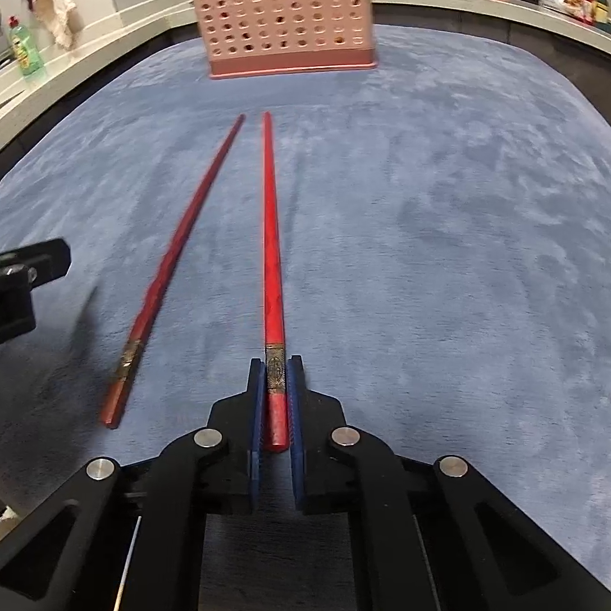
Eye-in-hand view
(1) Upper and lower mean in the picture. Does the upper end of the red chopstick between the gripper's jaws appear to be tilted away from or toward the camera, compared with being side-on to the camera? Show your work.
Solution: Ends: upper 267,111; lower 279,451
Axis, lower to upper (right, down, forward): x=-0.08, y=-0.82, z=0.57
Result: away
